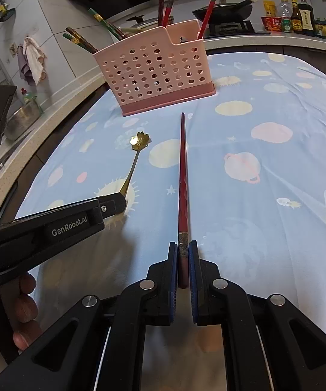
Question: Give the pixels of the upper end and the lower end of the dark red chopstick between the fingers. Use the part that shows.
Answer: (183,112) and (183,288)

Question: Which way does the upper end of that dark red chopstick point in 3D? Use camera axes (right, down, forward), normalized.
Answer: [0.07, -0.76, 0.65]

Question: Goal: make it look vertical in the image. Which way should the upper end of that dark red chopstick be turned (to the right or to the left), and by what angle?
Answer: 0 deg

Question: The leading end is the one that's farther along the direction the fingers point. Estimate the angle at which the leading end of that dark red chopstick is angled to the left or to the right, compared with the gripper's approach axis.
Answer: 0 deg

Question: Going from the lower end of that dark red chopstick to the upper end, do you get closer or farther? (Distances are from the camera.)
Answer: Farther

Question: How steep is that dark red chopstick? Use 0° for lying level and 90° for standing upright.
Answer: 2 deg

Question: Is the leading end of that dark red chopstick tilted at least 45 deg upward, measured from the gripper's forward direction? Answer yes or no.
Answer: No

